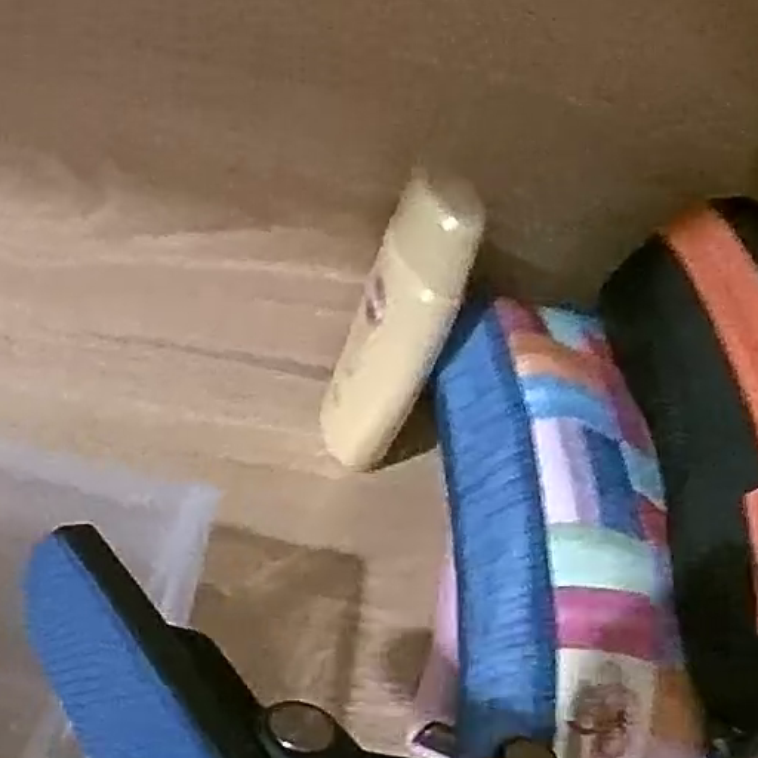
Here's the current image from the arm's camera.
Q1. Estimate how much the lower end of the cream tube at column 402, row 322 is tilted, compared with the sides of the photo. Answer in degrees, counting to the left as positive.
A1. 21

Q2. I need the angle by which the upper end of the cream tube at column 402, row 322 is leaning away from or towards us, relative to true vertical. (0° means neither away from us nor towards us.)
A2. 0°

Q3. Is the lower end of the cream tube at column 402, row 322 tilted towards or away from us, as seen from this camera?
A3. away

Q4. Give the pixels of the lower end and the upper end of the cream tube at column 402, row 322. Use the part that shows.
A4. column 342, row 464 and column 451, row 175

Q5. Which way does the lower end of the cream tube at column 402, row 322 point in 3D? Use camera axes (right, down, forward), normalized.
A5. [-0.33, 0.73, 0.59]

